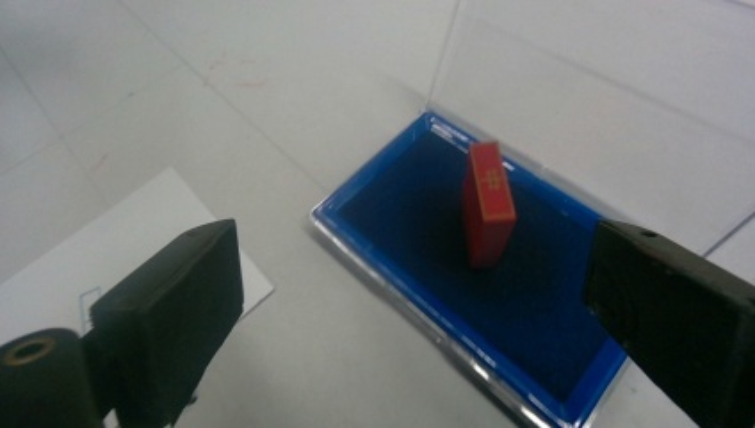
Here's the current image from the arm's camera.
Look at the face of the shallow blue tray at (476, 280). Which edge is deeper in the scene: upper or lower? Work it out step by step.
Normal (right, down, forward): (-0.09, -0.49, -0.87)
Result: Upper.
